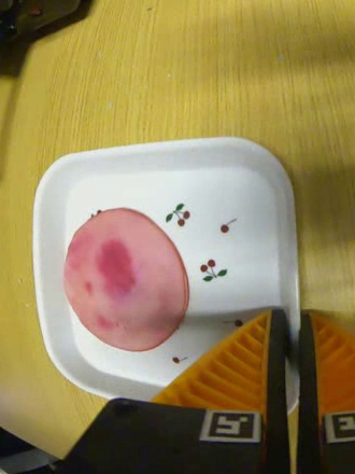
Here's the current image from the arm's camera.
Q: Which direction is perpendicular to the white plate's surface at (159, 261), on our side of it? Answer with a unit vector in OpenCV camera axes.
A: x=-0.44, y=-0.01, z=-0.90
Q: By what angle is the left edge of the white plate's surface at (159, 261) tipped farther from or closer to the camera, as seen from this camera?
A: farther from the camera by 29 degrees
